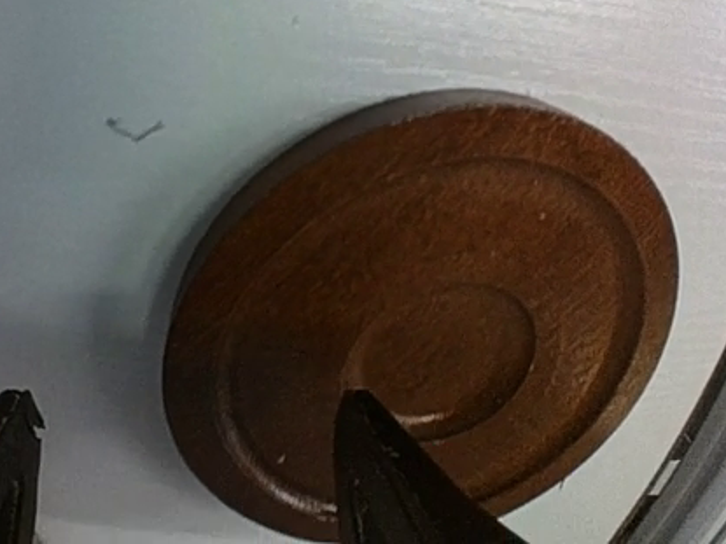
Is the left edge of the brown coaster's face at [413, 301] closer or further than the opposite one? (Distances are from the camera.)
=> Closer
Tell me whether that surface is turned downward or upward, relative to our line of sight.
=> Down
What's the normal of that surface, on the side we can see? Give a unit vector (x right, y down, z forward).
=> x=0.21, y=0.50, z=-0.84
